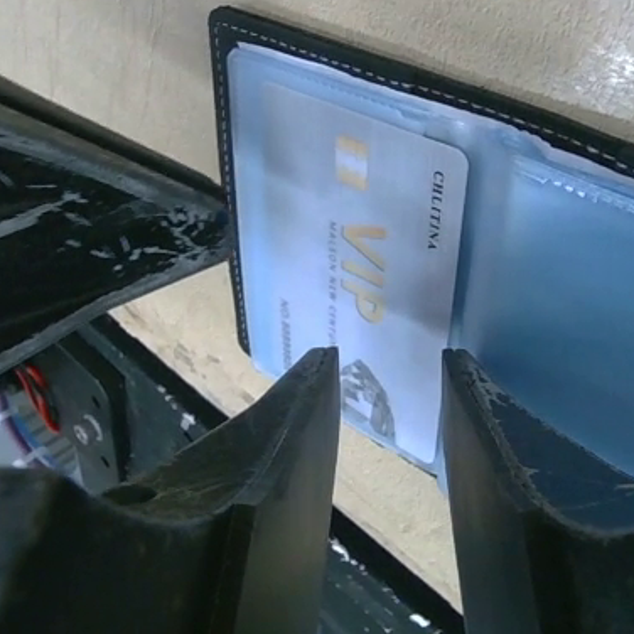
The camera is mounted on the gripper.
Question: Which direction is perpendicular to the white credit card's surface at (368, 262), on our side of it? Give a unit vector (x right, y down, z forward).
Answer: (-0.66, 0.48, -0.58)

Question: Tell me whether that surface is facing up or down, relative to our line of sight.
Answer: Down

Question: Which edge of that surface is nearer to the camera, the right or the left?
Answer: The right edge

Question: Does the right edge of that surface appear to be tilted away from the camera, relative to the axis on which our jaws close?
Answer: No

